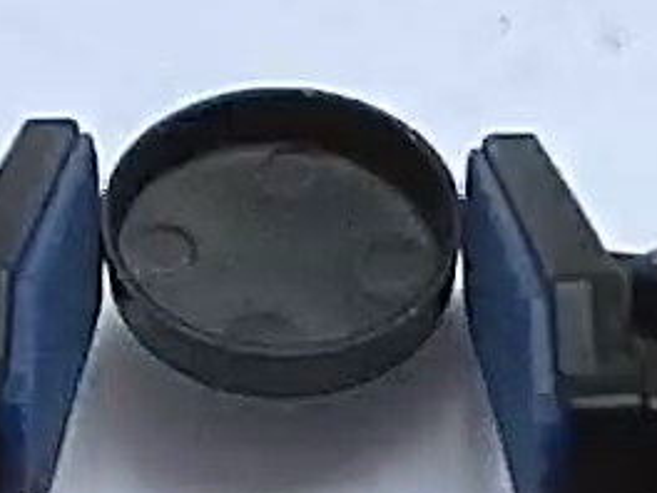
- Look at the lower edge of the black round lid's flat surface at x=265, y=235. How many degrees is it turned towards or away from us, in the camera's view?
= 7° away from us
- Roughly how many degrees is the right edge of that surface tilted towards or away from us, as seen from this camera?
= 1° away from us
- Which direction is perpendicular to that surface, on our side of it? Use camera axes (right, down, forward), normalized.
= [0.05, 0.13, -0.99]
